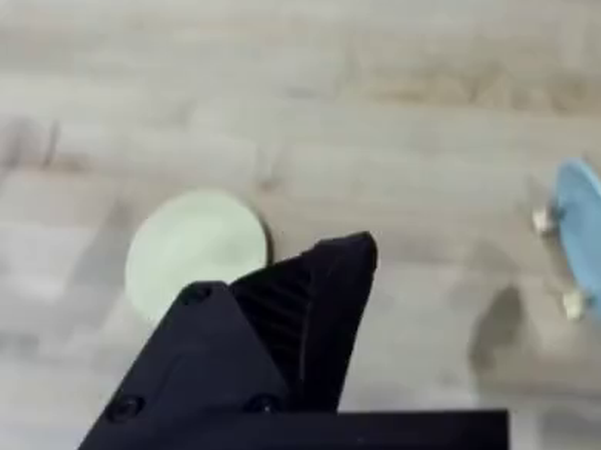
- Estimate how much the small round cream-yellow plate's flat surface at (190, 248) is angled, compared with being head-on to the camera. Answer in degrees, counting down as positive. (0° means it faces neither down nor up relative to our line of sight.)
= -11
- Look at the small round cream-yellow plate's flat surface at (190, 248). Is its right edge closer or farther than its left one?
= Closer.
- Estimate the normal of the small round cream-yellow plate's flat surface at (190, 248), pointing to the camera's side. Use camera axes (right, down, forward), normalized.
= x=-0.45, y=-0.19, z=-0.88
